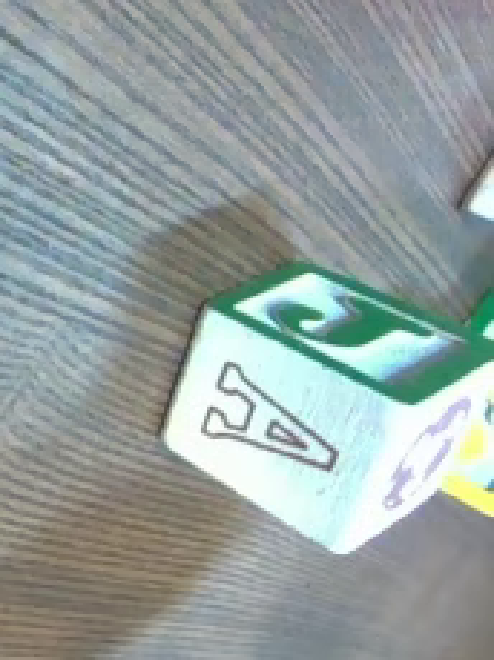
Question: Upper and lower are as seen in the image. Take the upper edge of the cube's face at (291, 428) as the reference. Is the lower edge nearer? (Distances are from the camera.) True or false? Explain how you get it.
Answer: Normal (right, down, forward): (-0.49, 0.31, -0.81)
Result: False

